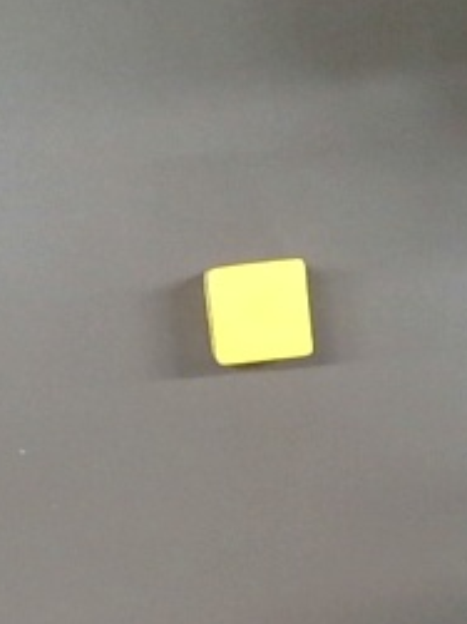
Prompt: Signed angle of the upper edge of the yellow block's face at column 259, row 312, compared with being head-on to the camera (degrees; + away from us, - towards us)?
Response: -1

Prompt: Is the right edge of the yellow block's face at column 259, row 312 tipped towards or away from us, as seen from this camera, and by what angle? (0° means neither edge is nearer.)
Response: away by 5°

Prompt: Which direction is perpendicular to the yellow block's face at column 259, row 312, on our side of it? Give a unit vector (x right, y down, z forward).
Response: (0.06, 0.01, -1.00)

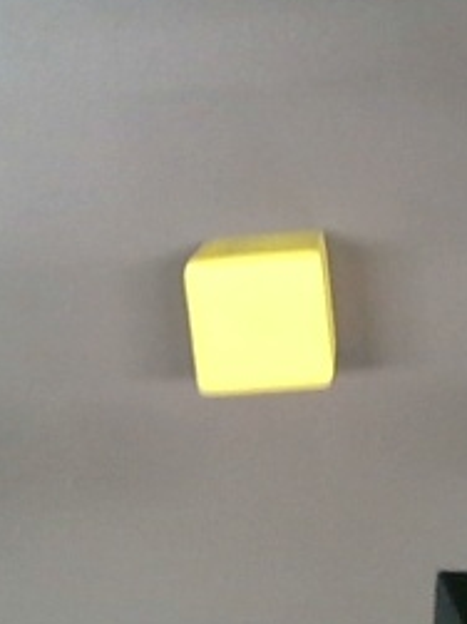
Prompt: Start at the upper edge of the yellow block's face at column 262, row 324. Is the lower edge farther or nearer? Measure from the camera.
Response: farther

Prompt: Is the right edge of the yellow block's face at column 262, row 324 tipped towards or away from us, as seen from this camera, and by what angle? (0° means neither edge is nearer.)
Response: towards by 5°

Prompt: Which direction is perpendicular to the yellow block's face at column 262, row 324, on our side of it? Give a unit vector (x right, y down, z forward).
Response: (-0.12, 0.24, -0.96)

